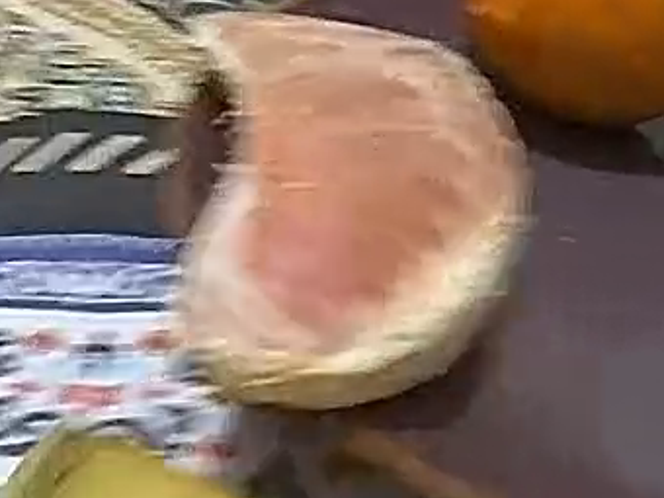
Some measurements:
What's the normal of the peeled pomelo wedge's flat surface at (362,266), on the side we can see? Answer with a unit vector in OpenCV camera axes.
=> x=0.35, y=-0.70, z=-0.62
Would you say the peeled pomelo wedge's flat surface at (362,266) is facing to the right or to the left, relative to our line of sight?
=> to the right
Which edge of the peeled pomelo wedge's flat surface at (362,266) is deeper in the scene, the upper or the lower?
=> the upper edge
